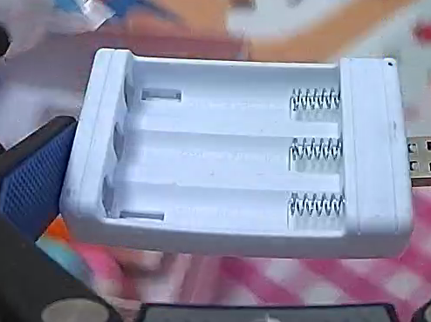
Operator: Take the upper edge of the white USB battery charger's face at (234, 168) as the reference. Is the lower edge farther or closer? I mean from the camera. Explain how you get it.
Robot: Normal (right, down, forward): [-0.05, -0.46, -0.89]
Result: Closer
